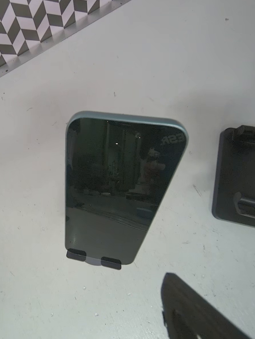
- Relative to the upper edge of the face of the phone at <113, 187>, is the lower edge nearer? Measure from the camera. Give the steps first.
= Normal (right, down, forward): (0.07, 0.62, -0.78)
Result: No
